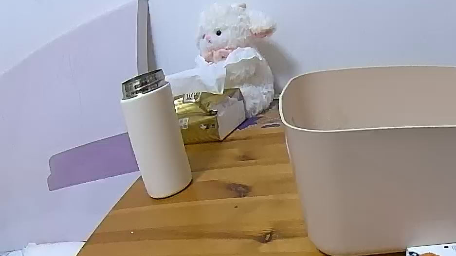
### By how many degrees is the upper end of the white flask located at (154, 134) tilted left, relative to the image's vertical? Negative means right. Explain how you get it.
Ends: upper (142, 74); lower (171, 195)
Result: 13

